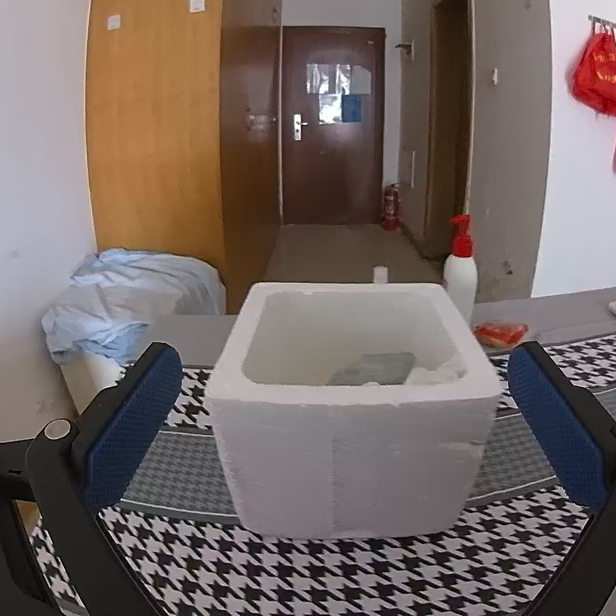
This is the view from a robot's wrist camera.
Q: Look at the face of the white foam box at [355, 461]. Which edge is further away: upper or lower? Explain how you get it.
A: Normal (right, down, forward): (-0.05, 0.45, -0.89)
Result: the lower edge
